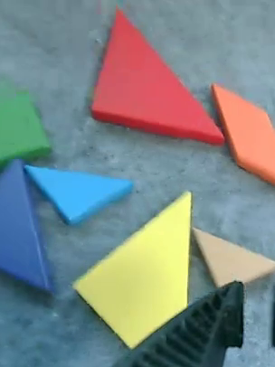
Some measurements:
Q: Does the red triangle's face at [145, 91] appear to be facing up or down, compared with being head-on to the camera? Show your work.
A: Normal (right, down, forward): [-0.05, -0.39, -0.92]
Result: up
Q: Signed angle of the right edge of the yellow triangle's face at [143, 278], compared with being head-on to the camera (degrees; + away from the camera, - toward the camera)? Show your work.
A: Normal (right, down, forward): [-0.07, -0.40, -0.91]
Result: -4
